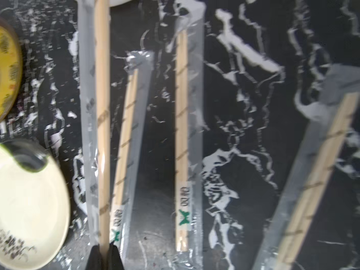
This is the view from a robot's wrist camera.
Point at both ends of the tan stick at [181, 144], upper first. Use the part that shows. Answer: [180, 30] and [181, 252]
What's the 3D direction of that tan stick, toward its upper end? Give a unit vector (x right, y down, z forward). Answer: [-0.03, -0.99, 0.12]
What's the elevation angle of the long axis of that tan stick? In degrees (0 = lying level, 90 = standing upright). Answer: 1 deg
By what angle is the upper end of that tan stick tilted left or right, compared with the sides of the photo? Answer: 0 deg
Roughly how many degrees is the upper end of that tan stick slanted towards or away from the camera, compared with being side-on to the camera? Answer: 6 deg away
